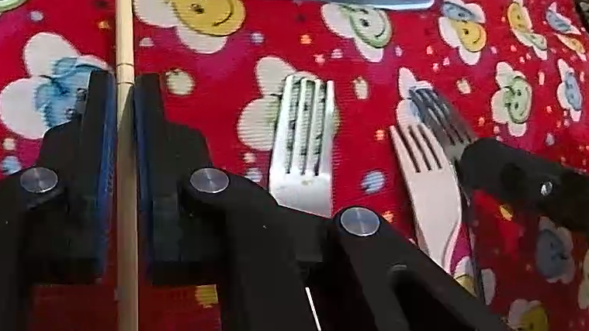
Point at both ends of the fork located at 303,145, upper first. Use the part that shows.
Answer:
307,73 and 296,216
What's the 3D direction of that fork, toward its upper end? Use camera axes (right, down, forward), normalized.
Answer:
(0.06, -0.98, 0.19)
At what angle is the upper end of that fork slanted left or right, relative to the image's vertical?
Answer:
Right by 5°
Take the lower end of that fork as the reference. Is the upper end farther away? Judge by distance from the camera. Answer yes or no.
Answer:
Yes
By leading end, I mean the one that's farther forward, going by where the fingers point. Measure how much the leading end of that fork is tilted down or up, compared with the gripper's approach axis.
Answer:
Up by 41°
